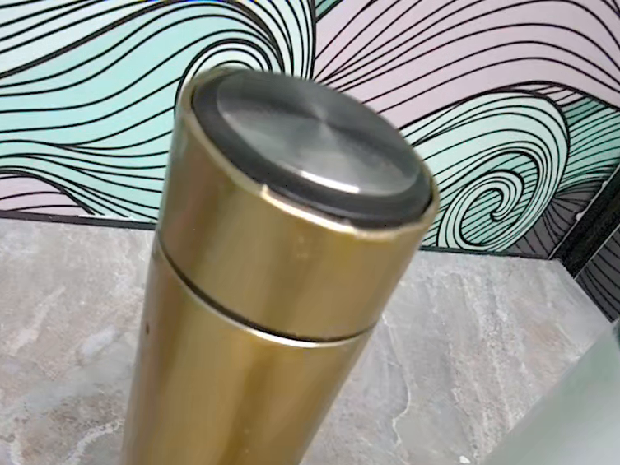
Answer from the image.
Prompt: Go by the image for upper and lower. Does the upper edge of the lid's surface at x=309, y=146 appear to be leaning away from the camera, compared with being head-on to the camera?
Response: Yes

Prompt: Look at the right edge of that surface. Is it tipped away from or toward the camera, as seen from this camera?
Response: Away from the camera

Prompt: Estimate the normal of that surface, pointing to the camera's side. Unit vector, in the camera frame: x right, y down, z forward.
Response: (0.32, -0.80, -0.51)

